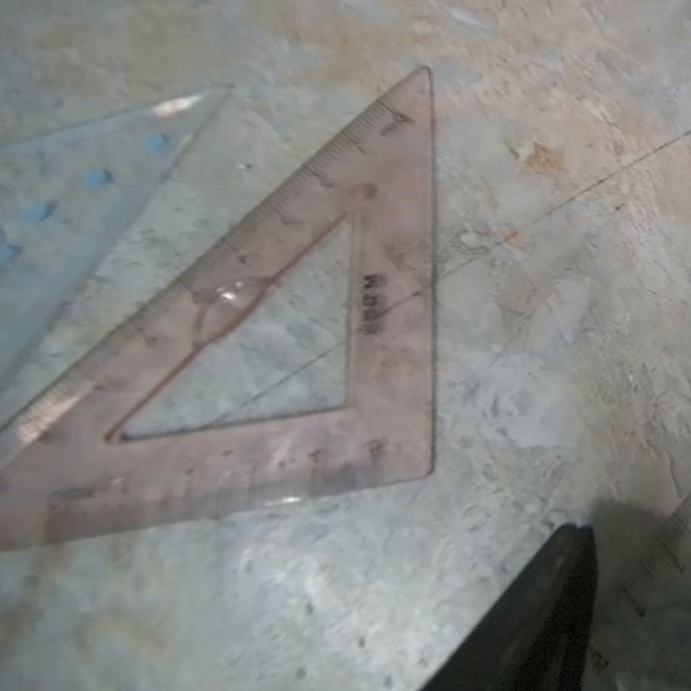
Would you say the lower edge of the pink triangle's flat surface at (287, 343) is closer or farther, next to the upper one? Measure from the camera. Closer
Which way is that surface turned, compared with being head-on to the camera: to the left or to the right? To the left
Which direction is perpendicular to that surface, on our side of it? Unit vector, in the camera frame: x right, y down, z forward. (-0.44, -0.15, -0.88)
